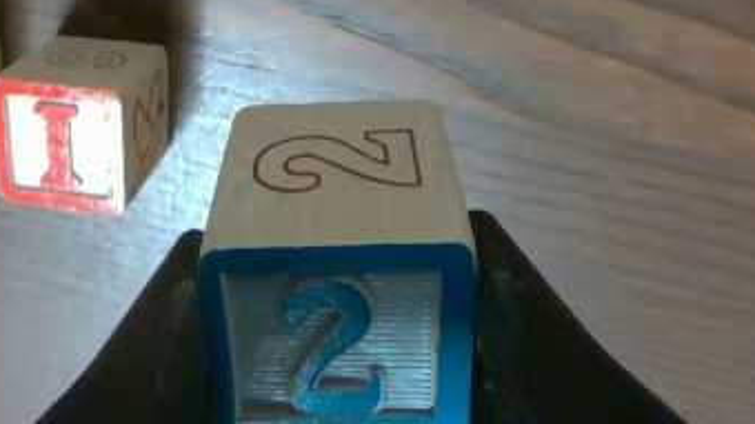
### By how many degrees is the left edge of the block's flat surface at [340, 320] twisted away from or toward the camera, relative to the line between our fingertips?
0°.

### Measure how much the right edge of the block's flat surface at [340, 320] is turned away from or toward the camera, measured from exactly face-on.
2° away.

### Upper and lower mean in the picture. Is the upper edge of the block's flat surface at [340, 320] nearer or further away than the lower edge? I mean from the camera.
Nearer.

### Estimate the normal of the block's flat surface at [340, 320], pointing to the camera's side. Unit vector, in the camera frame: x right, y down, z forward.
[0.07, 0.55, -0.83]

